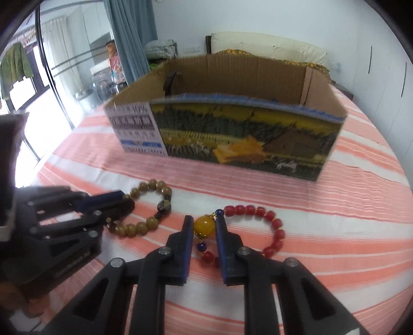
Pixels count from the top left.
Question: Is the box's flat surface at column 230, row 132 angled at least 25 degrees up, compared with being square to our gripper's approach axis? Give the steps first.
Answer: Normal (right, down, forward): (-0.30, 0.74, -0.61)
Fingers: (-0.02, -0.19, 0.98)
Result: no

